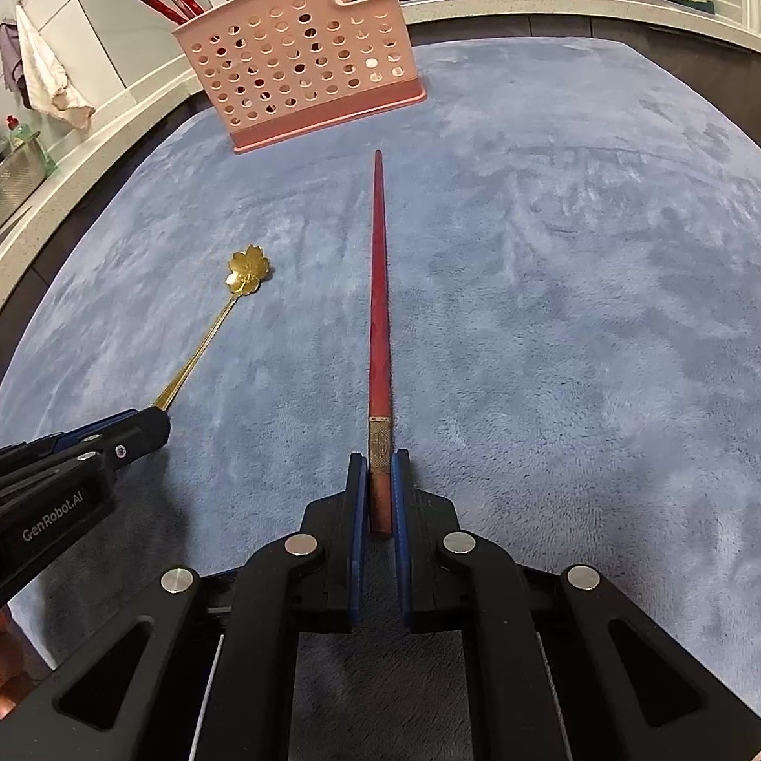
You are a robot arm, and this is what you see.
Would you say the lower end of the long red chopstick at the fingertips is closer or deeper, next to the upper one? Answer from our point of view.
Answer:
Closer
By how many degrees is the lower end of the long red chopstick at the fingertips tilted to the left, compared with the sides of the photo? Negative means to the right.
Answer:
0
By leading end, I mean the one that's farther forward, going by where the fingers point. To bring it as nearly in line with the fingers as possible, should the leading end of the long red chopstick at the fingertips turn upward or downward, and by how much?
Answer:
Turn it down by 41°
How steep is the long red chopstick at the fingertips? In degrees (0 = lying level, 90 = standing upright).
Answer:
1°
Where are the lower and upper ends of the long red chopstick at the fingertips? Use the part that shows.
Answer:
x=380, y=536 and x=378, y=150
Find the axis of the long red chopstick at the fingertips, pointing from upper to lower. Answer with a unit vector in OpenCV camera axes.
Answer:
x=0.00, y=0.85, z=-0.53
